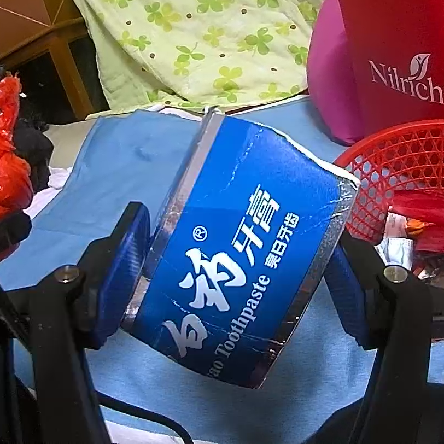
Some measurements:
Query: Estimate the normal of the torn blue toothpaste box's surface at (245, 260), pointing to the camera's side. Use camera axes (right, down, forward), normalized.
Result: (-0.14, 0.07, -0.99)
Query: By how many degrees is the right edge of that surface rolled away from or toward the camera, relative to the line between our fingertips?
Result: Toward by 8°
